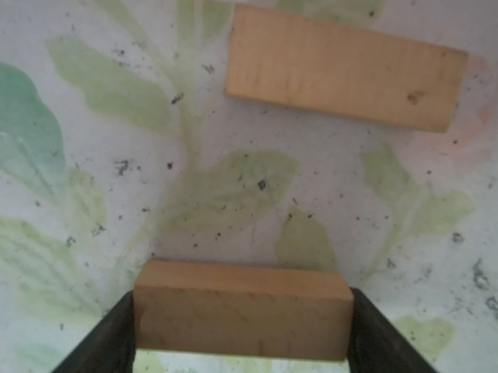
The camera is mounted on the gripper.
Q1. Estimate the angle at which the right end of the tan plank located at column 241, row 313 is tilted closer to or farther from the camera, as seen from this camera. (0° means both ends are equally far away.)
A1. farther from the camera by 2 deg

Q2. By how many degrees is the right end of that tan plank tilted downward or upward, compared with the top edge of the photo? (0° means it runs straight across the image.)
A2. downward by 5 deg

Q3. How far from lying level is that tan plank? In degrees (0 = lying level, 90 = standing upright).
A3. 4 deg

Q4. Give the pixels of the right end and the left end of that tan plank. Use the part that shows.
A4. column 355, row 322 and column 130, row 303

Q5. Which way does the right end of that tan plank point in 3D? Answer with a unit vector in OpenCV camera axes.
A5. x=1.00, y=0.07, z=0.03

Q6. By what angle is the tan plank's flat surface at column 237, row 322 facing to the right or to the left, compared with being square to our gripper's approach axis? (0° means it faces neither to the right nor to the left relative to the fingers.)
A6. to the left by 1 deg

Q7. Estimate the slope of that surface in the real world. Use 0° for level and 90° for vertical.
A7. 5 deg

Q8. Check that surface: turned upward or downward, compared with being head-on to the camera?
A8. downward

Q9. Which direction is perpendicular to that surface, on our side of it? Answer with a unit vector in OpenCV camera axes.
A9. x=0.02, y=0.21, z=-0.98

